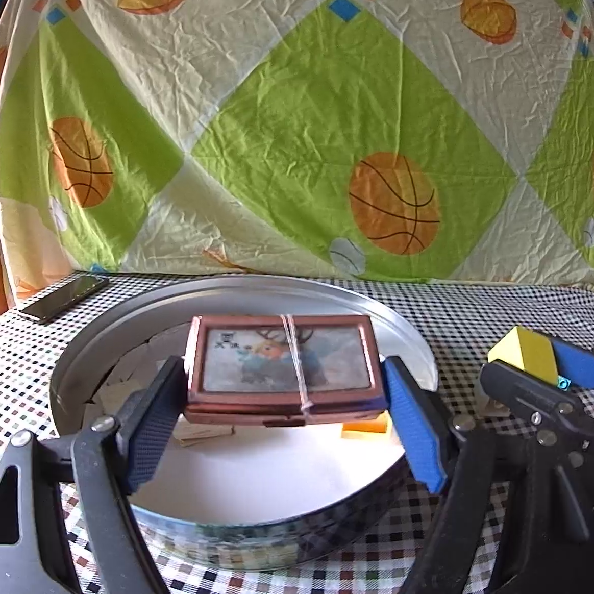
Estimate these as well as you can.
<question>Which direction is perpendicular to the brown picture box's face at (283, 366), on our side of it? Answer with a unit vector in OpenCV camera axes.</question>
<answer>[0.08, -0.64, -0.76]</answer>
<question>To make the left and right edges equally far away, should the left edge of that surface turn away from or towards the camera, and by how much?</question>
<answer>Turn it 3° away from the camera.</answer>
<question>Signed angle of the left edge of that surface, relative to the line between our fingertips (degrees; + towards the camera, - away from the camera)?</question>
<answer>2</answer>
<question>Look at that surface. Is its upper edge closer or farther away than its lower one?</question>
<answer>Farther away.</answer>
